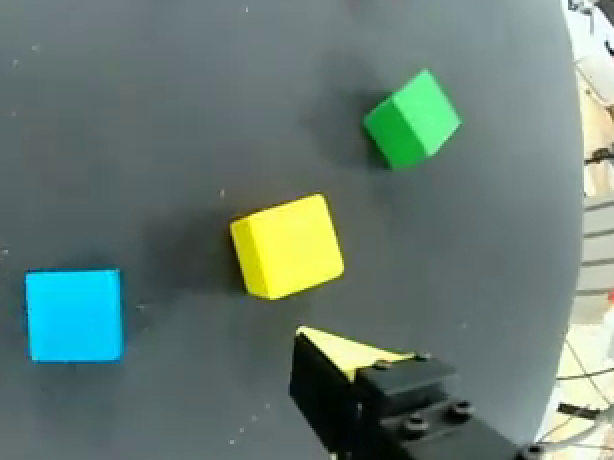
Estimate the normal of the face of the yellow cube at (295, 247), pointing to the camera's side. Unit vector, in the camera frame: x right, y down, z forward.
x=0.38, y=-0.08, z=-0.92
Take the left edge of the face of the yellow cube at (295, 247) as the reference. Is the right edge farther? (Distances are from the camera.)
Yes.
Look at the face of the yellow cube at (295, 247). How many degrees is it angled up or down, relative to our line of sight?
Up by 3 degrees.
